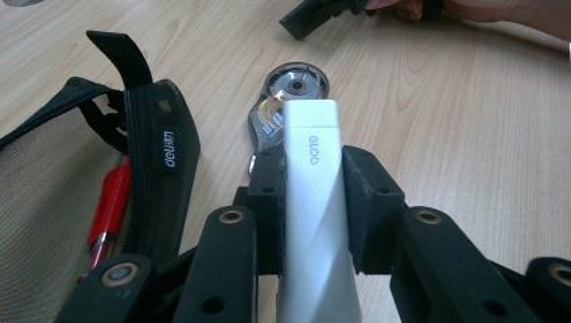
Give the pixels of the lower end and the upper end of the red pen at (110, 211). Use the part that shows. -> (93, 271) and (125, 157)
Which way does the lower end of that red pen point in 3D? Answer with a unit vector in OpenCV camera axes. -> (0.01, 0.88, -0.48)
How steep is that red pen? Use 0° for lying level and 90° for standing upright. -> 2 degrees.
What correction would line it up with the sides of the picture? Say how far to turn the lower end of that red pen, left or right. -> Turn it 16 degrees right.
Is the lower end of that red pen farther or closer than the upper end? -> Closer.
